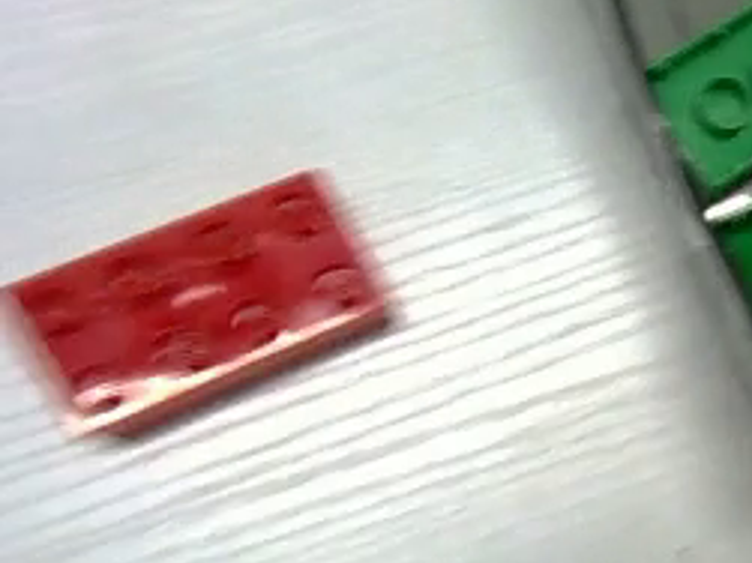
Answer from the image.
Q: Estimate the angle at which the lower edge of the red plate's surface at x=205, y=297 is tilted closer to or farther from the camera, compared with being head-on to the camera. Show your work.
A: Normal (right, down, forward): [-0.03, -0.13, -0.99]
Result: Closer to the camera by 6°.
